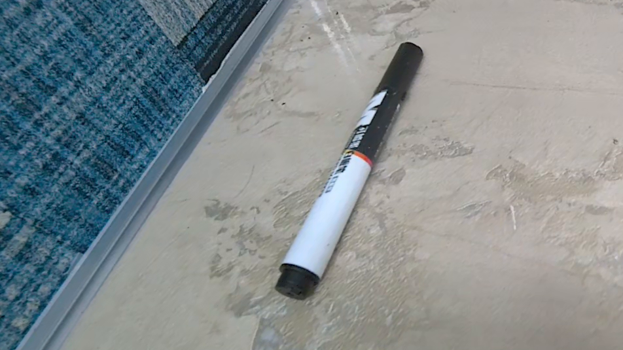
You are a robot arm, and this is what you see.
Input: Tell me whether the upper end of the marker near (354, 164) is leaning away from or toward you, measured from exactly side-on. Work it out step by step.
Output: Ends: upper (414, 44); lower (289, 296)
Axis, lower to upper (right, down, forward): x=0.42, y=-0.80, z=0.43
Result: away
